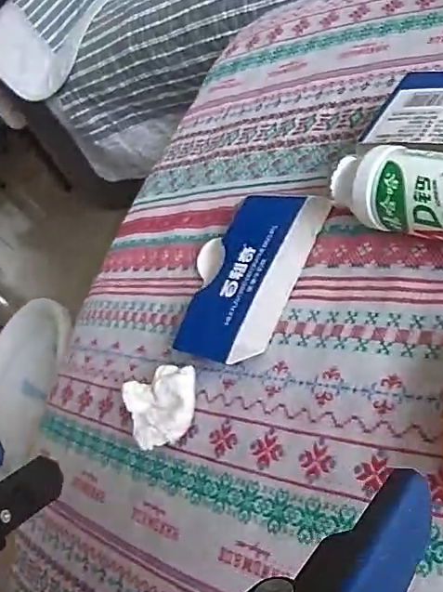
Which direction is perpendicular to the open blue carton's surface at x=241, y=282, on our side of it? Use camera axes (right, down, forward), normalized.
x=-0.64, y=-0.50, z=-0.58

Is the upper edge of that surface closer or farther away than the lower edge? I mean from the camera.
farther away

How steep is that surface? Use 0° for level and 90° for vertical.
1°

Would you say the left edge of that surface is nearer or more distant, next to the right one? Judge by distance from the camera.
more distant

